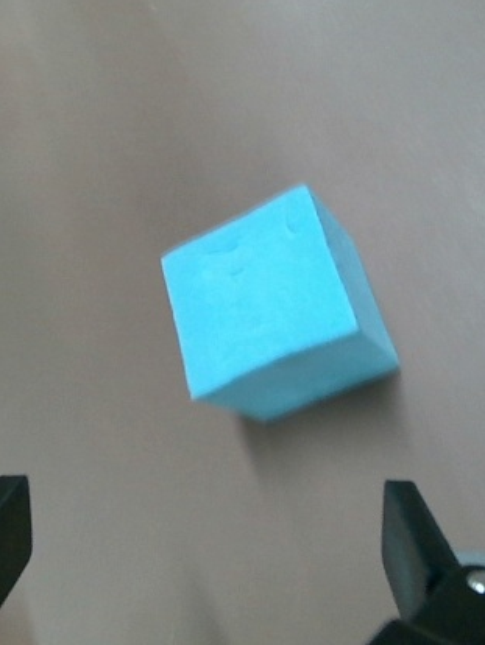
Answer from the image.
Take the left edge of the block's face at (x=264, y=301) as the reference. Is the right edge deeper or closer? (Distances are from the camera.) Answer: Closer.
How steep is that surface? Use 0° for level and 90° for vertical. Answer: 1°.
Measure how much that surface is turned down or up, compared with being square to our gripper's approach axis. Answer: 28° up.
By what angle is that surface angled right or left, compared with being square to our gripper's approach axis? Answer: 27° left.
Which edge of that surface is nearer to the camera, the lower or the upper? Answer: The lower edge.
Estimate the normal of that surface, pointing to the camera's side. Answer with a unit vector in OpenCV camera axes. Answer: x=-0.42, y=-0.25, z=-0.87
